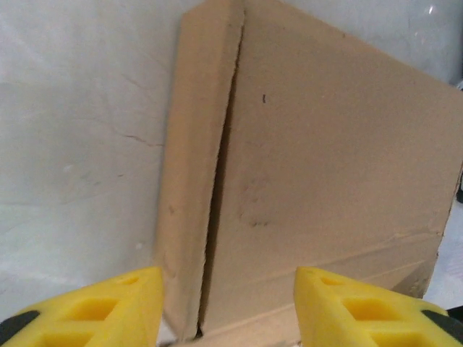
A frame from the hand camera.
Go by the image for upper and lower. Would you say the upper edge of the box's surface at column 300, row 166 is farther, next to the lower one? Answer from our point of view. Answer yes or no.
No
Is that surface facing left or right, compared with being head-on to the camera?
Right
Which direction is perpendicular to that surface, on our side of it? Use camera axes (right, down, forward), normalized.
(0.54, 0.23, -0.81)
